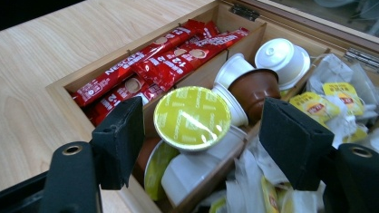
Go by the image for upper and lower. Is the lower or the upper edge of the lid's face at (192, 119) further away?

Upper.

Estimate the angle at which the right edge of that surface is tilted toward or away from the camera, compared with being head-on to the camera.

Toward by 2°.

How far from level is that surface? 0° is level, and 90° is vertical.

3°.

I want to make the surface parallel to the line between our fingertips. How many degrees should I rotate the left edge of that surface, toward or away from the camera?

Turn it toward the camera by 3°.

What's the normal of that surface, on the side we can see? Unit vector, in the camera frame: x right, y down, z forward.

x=-0.04, y=-0.57, z=-0.82

